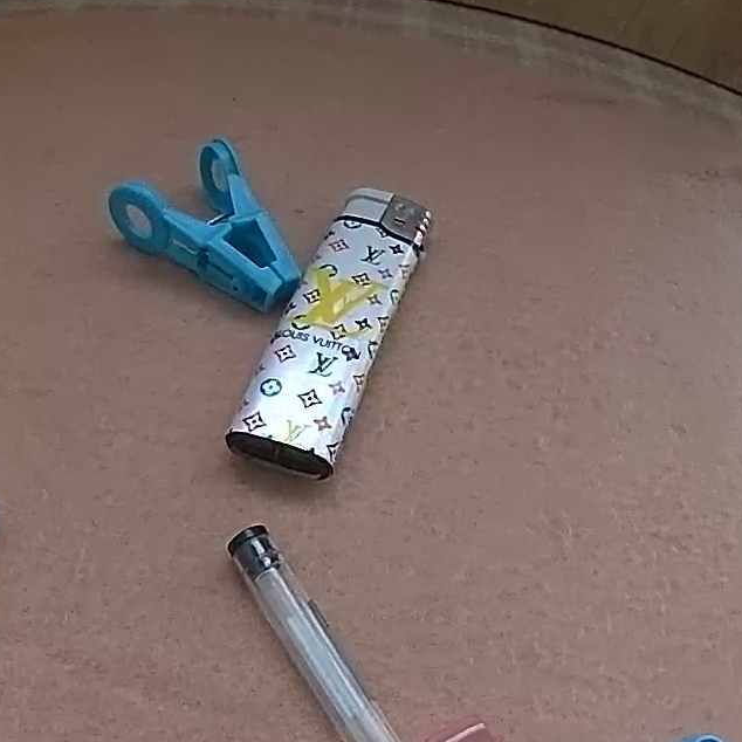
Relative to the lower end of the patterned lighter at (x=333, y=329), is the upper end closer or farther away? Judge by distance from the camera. Farther away.
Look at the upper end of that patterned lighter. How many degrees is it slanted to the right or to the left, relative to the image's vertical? Right by 24°.
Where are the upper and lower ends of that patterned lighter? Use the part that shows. (x=395, y=193) and (x=275, y=468)
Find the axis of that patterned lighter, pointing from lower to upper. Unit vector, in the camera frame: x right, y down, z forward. [0.27, -0.76, 0.59]
